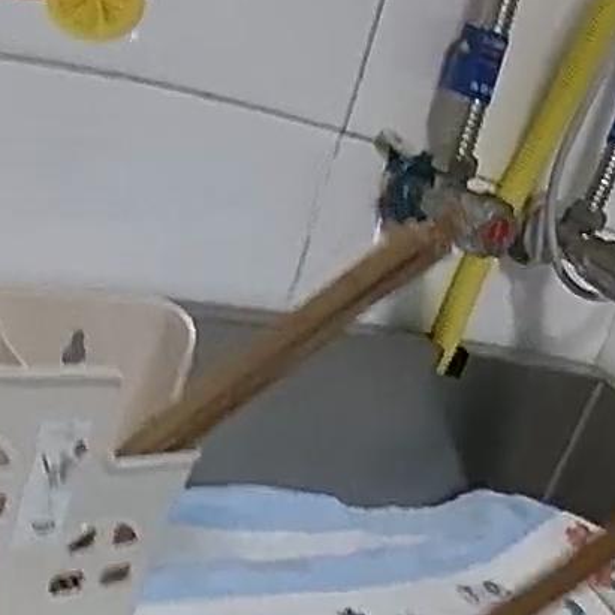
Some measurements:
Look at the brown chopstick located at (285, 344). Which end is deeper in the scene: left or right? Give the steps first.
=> Ends: right (441, 222); left (130, 467)
Axis, left to right (right, down, forward): (0.72, -0.58, -0.37)
Result: The left end.
